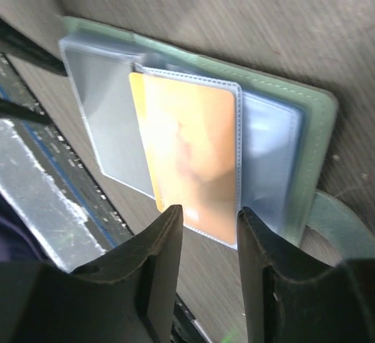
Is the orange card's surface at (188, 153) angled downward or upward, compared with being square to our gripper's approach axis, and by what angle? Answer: 12 degrees up
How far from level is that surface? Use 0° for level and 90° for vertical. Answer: 6 degrees
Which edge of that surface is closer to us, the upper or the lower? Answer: upper
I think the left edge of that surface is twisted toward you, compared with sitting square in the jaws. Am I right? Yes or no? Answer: no
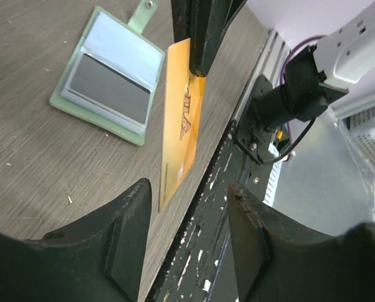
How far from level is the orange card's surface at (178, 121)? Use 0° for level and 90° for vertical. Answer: 46 degrees
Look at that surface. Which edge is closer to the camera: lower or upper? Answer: upper
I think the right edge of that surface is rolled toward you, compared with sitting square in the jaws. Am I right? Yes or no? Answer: no
